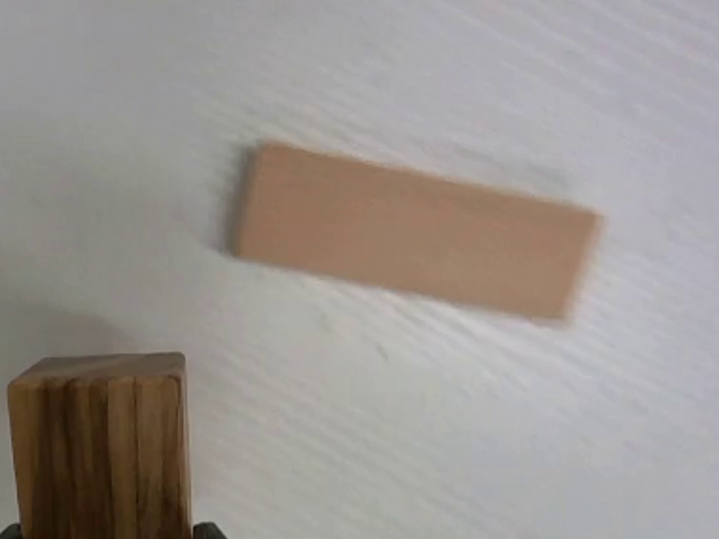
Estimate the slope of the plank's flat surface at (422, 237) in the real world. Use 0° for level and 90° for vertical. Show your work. Normal (right, down, forward): x=0.19, y=0.09, z=-0.98
Up: x=0.22, y=0.05, z=-0.98
Result: 2°
